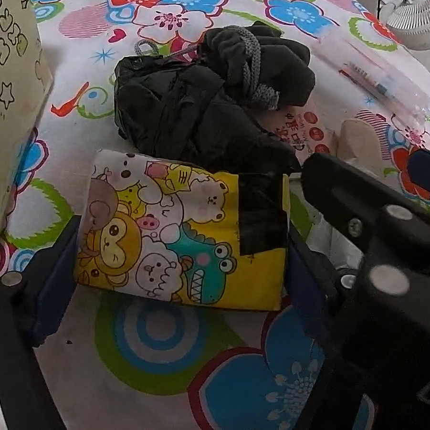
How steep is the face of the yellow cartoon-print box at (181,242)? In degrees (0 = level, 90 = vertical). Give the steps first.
Normal (right, down, forward): [0.06, -0.16, -0.99]
Up: [0.11, -0.41, -0.91]
Result: 15 degrees.

